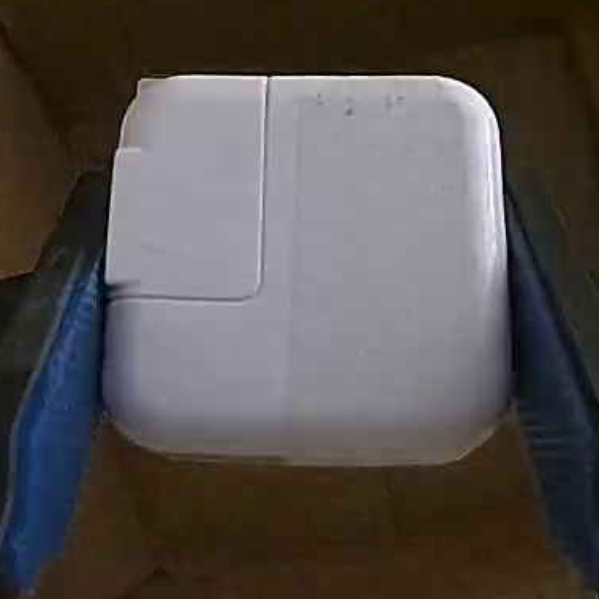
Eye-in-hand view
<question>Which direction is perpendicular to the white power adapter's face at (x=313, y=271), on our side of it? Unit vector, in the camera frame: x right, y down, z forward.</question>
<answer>(-0.02, -0.17, -0.98)</answer>
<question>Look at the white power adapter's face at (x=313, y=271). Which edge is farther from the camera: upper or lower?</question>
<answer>the upper edge</answer>
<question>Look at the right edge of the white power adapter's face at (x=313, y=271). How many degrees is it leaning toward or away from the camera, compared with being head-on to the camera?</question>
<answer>0 deg</answer>
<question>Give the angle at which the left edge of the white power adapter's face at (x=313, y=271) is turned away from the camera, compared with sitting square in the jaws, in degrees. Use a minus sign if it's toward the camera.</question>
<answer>2</answer>
